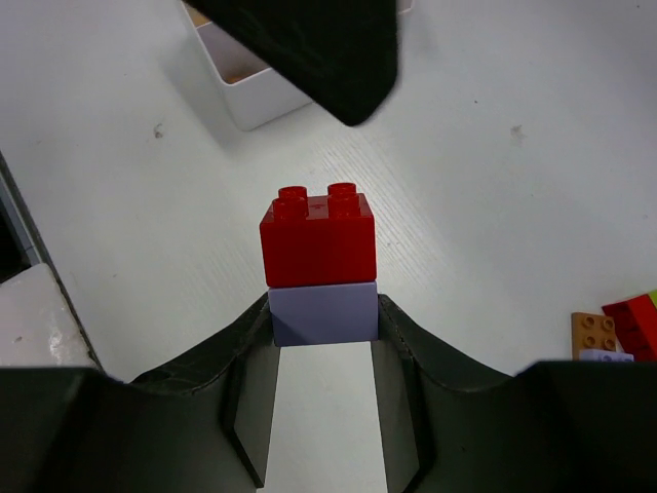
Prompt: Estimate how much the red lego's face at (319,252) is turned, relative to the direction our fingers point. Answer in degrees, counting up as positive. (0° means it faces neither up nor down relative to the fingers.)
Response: 33

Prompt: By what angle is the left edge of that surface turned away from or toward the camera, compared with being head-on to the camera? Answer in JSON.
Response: {"direction": "away", "degrees": 4}

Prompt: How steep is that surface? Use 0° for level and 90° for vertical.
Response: 34°

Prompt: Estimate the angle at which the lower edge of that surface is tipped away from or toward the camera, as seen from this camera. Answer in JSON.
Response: {"direction": "away", "degrees": 17}

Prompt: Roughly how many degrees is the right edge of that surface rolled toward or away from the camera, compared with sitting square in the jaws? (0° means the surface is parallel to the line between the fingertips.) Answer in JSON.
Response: {"direction": "toward", "degrees": 2}

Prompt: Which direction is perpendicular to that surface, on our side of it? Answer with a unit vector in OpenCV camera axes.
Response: (-0.04, 0.28, -0.96)

